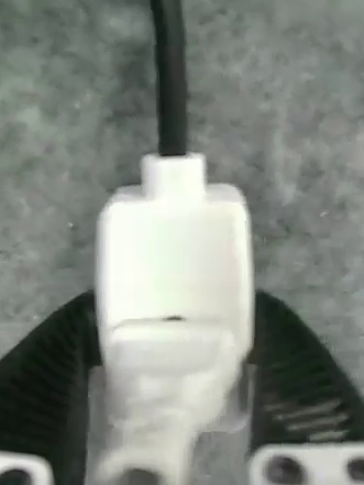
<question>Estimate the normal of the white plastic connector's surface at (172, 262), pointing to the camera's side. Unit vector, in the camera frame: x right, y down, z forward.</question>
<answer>[-0.04, 0.37, -0.93]</answer>
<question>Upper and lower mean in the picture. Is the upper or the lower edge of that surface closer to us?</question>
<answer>upper</answer>
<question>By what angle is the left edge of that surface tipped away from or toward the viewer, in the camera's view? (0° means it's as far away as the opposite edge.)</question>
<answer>3° away</answer>
